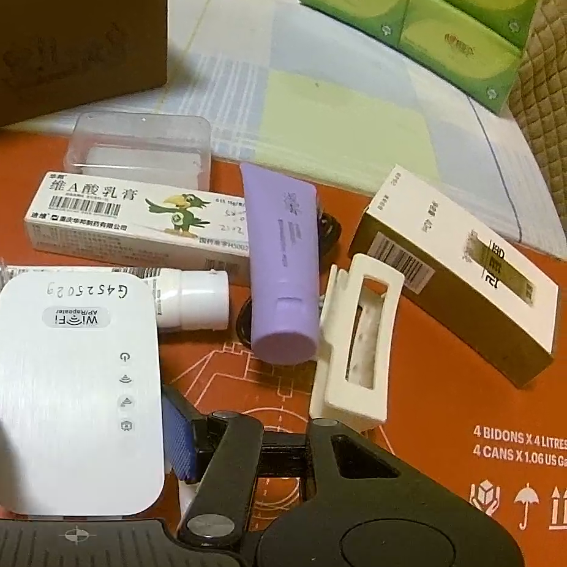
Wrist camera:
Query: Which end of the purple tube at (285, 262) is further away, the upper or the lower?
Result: Upper
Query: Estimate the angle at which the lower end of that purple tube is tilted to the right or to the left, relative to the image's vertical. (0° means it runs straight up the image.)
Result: Right by 3 deg
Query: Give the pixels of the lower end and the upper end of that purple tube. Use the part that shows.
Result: (287, 364) and (275, 160)
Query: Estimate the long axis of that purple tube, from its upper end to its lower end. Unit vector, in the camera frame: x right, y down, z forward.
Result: [0.03, 0.76, -0.65]
